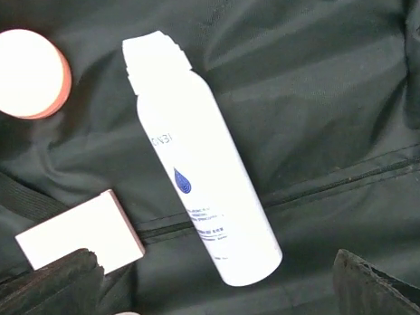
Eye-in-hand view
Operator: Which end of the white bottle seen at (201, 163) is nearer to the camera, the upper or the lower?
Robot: the upper end
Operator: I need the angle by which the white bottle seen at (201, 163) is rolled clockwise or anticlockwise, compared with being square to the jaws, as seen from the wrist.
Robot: 28° anticlockwise
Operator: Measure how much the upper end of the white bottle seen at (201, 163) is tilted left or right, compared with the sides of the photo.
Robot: 26° left
